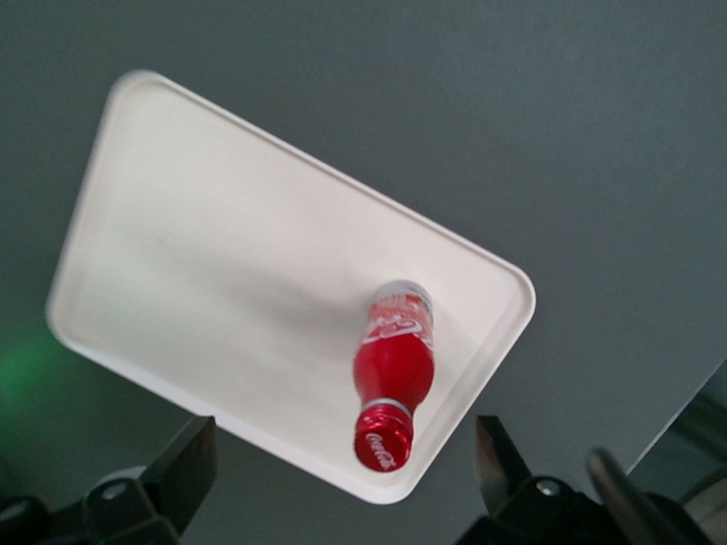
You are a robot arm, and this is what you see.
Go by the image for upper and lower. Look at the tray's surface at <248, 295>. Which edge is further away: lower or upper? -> lower
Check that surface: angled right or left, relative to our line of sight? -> left
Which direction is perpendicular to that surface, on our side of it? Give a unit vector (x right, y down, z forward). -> (-0.10, 0.25, -0.96)
